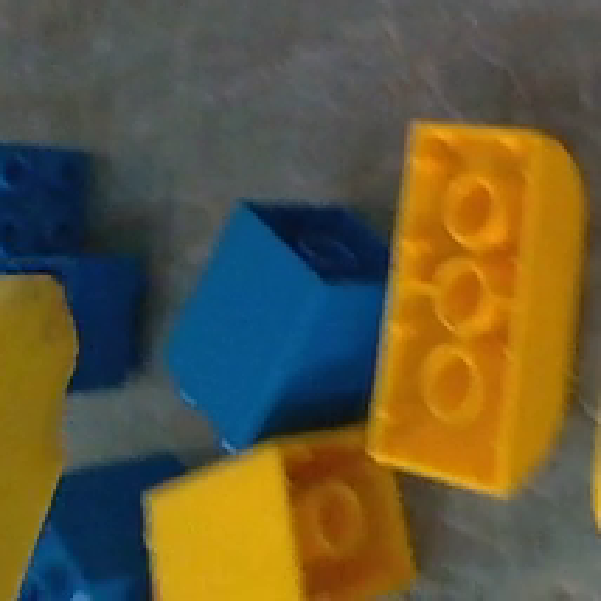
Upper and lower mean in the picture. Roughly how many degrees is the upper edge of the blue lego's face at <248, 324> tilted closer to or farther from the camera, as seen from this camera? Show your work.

Normal (right, down, forward): (-0.69, 0.01, -0.72)
Result: closer by 2 degrees

